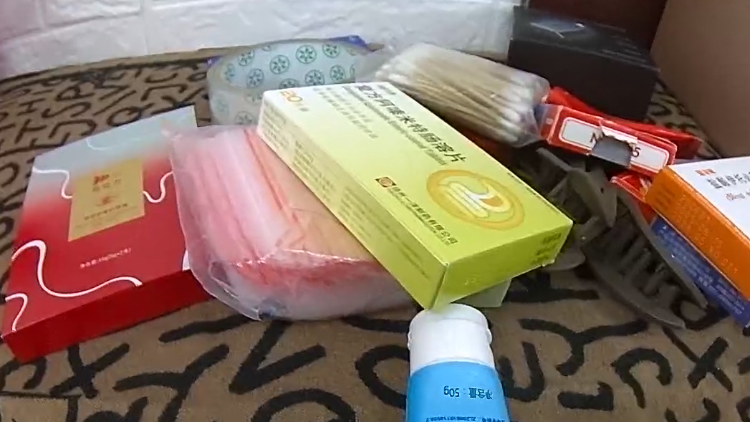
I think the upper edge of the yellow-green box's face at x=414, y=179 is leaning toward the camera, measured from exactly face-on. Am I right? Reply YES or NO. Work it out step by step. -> Normal (right, down, forward): [0.20, -0.79, -0.57]
Result: NO
